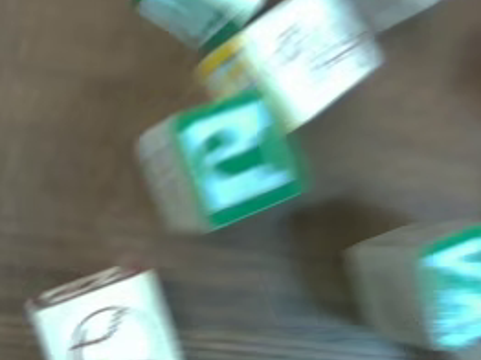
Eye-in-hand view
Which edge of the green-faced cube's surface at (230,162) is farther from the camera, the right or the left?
right
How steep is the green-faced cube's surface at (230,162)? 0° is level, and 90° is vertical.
2 degrees
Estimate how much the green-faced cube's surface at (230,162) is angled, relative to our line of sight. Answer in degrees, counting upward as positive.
5
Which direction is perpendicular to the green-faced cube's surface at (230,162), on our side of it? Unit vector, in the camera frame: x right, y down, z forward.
x=0.39, y=-0.06, z=-0.92
